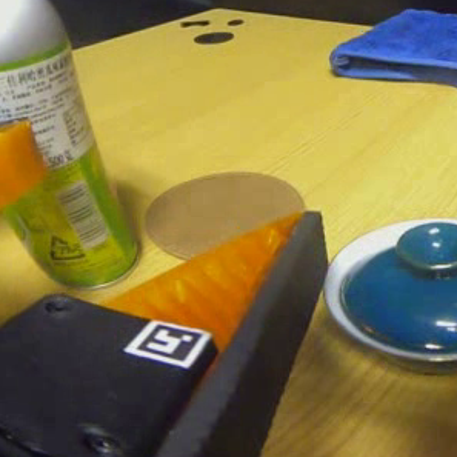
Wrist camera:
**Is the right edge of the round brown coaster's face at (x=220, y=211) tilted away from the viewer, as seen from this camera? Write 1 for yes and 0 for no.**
0

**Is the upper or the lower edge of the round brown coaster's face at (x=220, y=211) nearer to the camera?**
lower

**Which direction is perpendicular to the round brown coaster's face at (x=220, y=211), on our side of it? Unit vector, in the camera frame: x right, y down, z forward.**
x=-0.20, y=-0.76, z=-0.61

